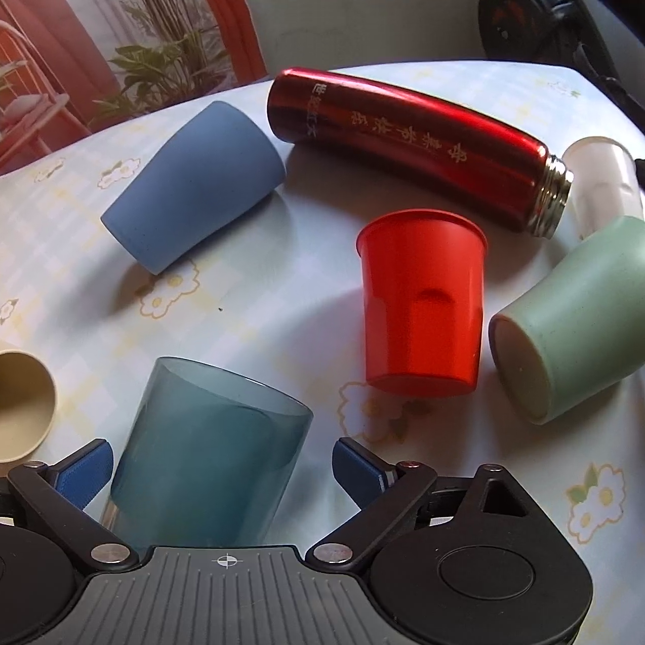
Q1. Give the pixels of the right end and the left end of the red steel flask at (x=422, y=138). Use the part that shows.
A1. (x=561, y=215) and (x=269, y=90)

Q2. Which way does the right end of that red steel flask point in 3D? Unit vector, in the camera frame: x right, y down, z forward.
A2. [0.81, 0.52, -0.28]

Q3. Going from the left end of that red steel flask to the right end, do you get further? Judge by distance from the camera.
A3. nope

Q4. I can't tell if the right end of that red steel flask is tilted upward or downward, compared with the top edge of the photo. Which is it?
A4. down

